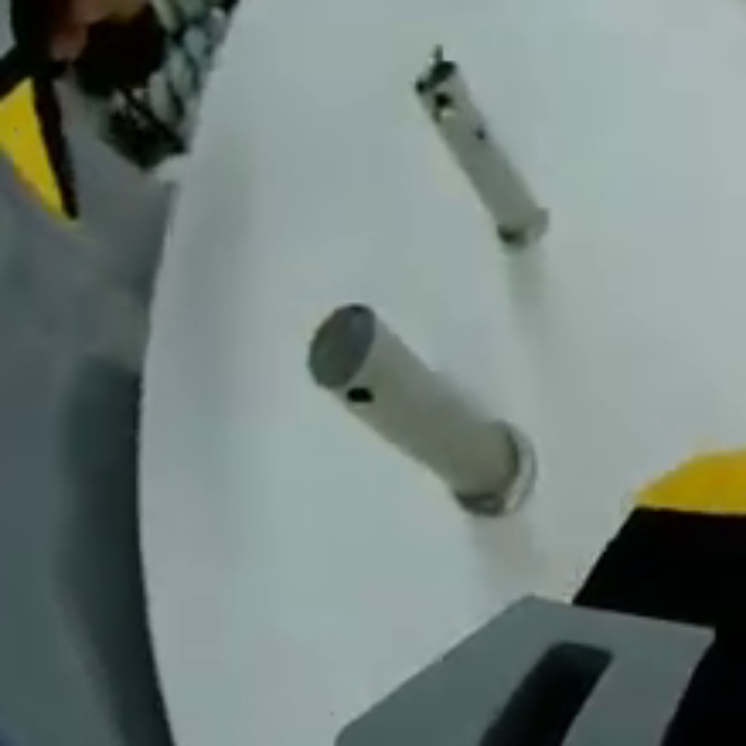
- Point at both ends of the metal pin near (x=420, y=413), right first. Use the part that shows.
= (x=526, y=495) and (x=322, y=322)
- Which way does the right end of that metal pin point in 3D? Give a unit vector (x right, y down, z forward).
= (0.58, 0.47, 0.67)
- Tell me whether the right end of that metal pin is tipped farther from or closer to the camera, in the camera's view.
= farther from the camera
